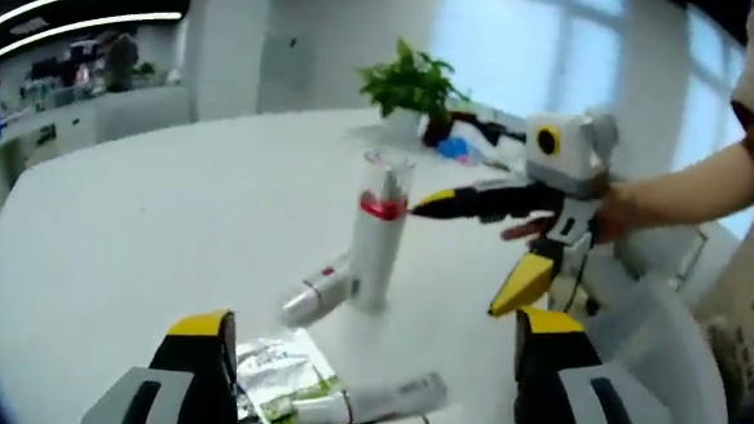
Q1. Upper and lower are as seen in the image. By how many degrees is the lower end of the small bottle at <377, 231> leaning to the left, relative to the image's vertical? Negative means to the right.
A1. 11

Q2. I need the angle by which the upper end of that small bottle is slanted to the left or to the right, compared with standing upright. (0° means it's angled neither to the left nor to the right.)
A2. to the left by 1°

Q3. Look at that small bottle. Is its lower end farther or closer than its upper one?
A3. farther

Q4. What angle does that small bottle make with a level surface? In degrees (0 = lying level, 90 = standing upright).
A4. 85°

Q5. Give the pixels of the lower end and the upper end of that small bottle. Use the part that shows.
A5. <361, 310> and <392, 152>

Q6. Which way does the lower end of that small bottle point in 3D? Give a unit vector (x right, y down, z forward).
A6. (-0.16, 0.90, 0.40)

